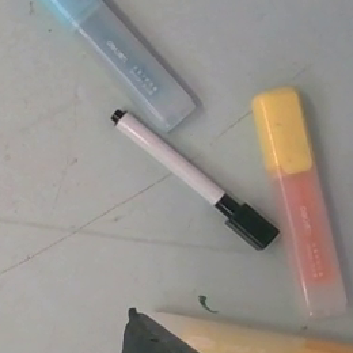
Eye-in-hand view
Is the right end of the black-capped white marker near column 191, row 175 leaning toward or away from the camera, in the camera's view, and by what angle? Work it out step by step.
Ends: right column 271, row 241; left column 114, row 112
Axis, left to right (right, down, forward): [0.76, 0.65, -0.02]
Result: 0°
